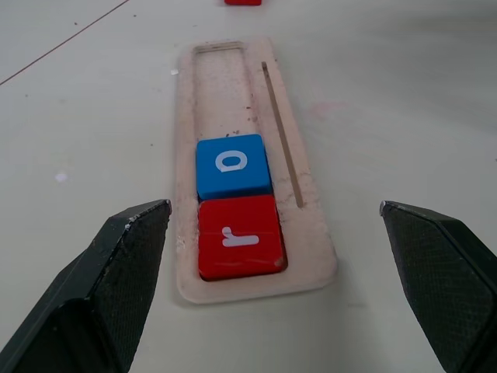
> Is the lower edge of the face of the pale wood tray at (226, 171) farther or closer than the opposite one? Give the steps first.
Normal (right, down, forward): [0.00, -0.57, -0.82]
Result: Closer
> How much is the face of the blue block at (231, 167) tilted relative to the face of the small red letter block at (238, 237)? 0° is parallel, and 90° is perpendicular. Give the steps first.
Normal (right, down, forward): [-0.02, -0.59, -0.81]
Other normal: [-0.04, -0.58, -0.81]
Result: 1 degree
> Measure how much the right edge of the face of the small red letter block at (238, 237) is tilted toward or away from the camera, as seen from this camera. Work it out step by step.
Normal (right, down, forward): [-0.04, -0.58, -0.81]
Result: Toward by 4 degrees
